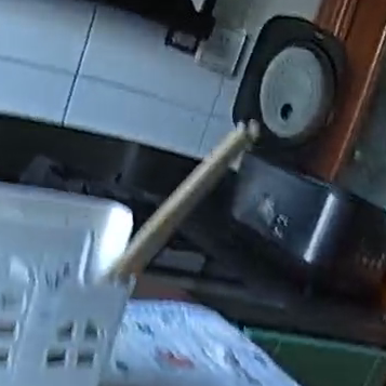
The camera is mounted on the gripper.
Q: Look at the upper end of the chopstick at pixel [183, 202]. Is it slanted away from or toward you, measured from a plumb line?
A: toward
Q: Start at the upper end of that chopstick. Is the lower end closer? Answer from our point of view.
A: nope
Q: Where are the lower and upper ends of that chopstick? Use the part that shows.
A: [113, 284] and [254, 121]
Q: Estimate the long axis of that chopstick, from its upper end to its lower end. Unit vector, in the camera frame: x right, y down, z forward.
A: x=-0.58, y=0.69, z=0.43
